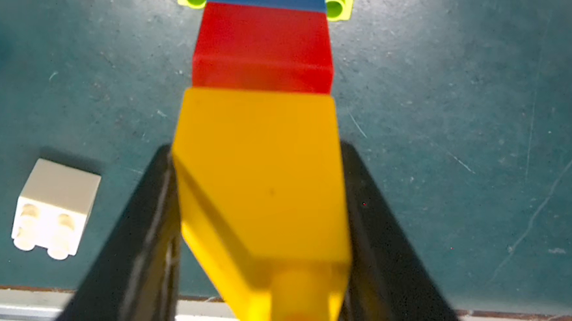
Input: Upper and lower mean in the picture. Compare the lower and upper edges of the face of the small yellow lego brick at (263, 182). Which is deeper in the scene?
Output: The upper edge
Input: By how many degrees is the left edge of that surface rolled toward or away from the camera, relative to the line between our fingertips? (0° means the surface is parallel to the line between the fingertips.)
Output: Away from the camera by 1 degree
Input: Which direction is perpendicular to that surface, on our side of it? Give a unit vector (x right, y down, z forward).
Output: (0.06, -0.45, -0.89)
